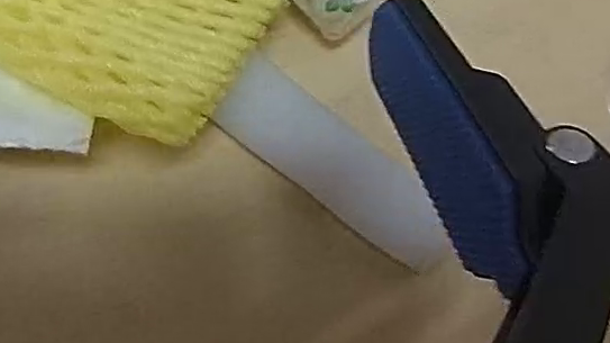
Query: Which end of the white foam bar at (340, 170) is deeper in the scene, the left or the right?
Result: Right
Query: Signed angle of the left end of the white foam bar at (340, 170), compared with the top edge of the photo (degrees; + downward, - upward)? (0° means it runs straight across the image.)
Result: -39
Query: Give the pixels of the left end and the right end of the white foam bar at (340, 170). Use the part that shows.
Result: (231, 79) and (450, 255)
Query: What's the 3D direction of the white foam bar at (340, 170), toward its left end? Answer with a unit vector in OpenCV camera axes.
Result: (-0.75, -0.65, -0.11)
